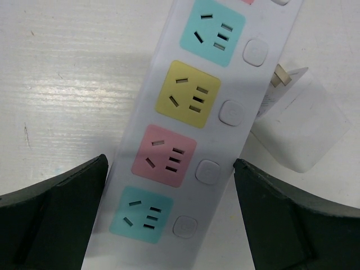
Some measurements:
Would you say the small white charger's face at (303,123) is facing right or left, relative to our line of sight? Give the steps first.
Normal (right, down, forward): [0.17, 0.12, -0.98]
Result: Right
